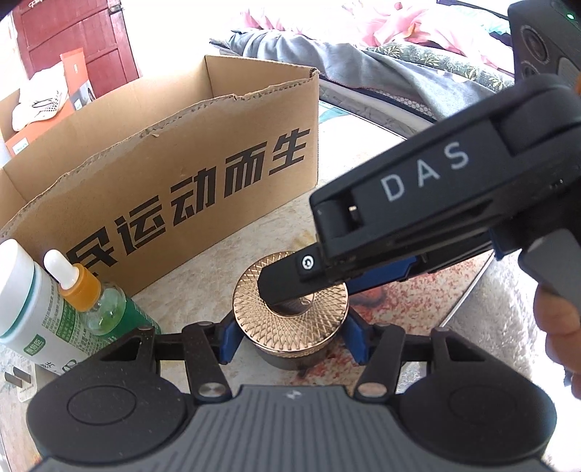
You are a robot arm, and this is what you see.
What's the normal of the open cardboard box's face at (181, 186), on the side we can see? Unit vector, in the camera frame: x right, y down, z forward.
(0.61, 0.60, -0.52)
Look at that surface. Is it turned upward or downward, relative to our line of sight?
Down
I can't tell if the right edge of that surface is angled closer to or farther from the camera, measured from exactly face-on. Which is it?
Farther
